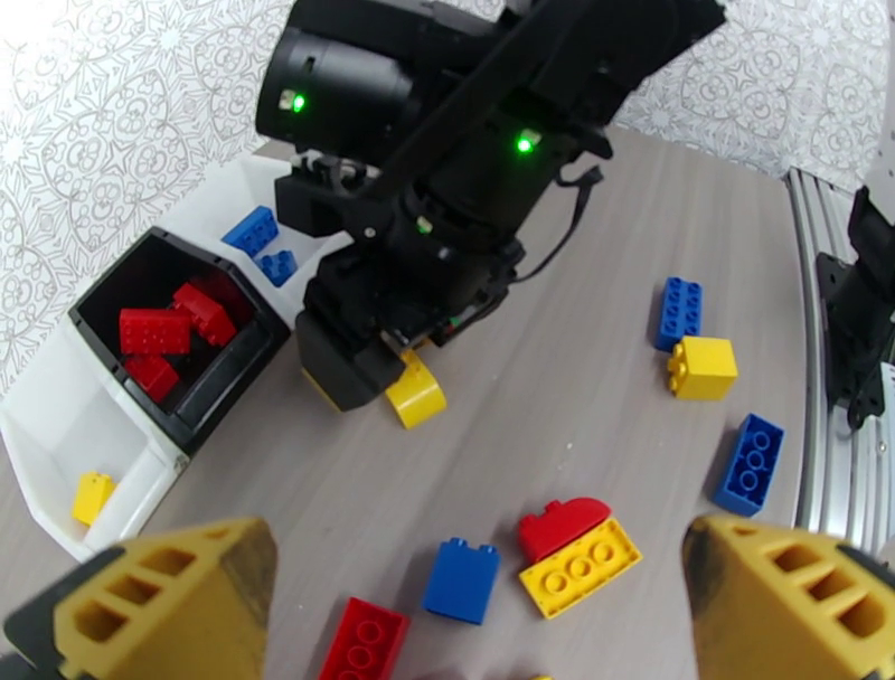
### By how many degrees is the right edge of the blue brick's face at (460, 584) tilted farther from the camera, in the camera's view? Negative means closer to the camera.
-4

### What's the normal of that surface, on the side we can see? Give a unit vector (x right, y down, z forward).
(-0.09, -0.61, -0.78)

